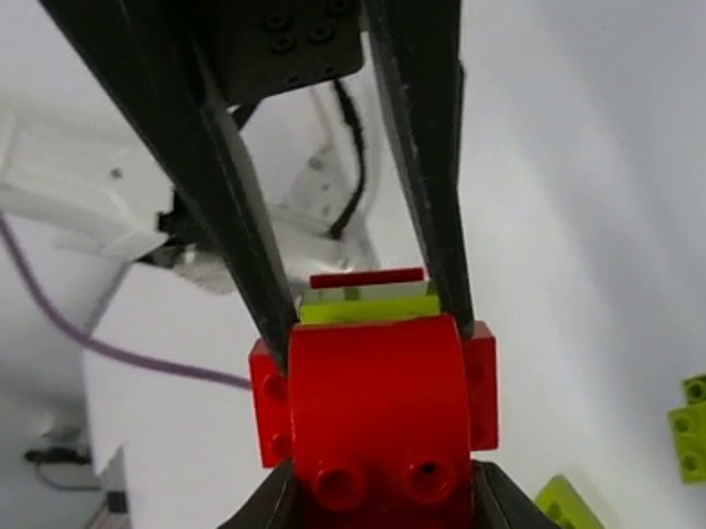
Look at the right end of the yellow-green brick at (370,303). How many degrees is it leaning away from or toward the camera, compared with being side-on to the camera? 4 deg toward
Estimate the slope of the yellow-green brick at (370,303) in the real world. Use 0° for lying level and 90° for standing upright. 47 deg
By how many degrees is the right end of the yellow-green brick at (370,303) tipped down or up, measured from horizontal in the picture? 4 deg up
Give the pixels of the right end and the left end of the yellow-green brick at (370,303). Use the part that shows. (439,298) and (300,308)
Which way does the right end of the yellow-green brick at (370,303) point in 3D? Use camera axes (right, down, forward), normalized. [0.99, -0.08, -0.08]
